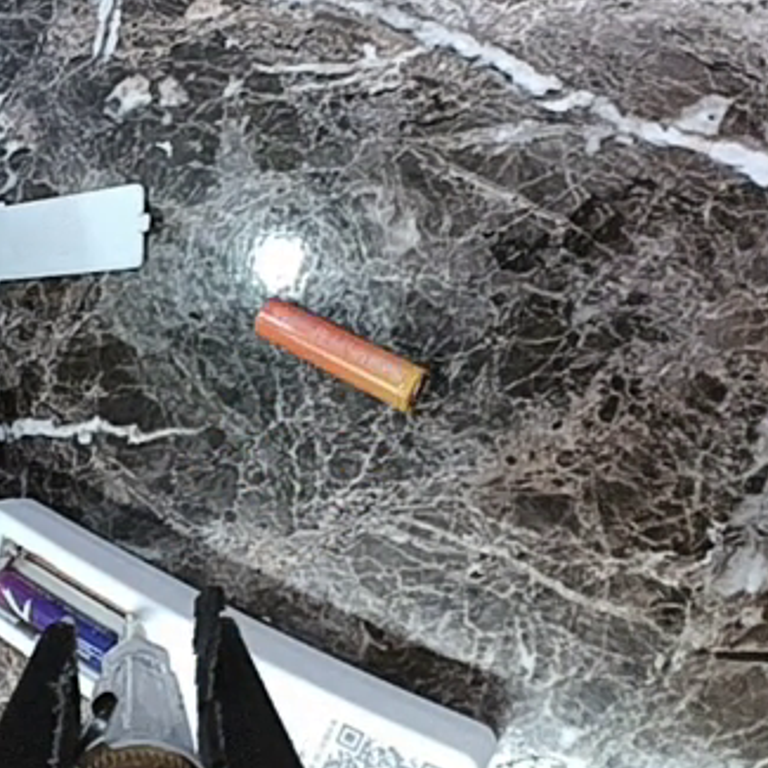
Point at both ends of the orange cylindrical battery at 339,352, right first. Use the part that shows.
417,391 and 260,312

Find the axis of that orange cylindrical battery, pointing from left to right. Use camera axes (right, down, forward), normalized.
x=0.84, y=0.43, z=-0.33

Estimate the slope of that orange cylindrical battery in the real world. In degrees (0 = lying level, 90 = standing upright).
3°

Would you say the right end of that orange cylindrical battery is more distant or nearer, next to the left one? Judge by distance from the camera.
Nearer

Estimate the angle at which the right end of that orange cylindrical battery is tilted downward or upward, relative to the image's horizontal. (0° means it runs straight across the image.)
Down by 27°

